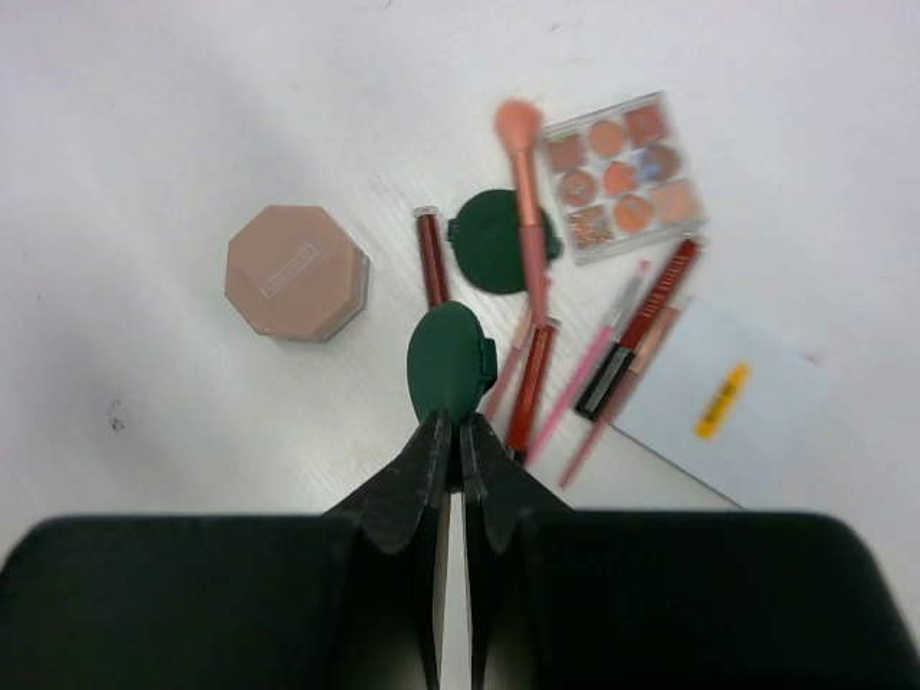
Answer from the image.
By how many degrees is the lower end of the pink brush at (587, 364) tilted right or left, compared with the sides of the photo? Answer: 31 degrees left
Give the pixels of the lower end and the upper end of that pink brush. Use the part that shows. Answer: (525, 464) and (649, 262)
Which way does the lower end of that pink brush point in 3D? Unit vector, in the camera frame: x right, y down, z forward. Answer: x=-0.52, y=0.85, z=0.00
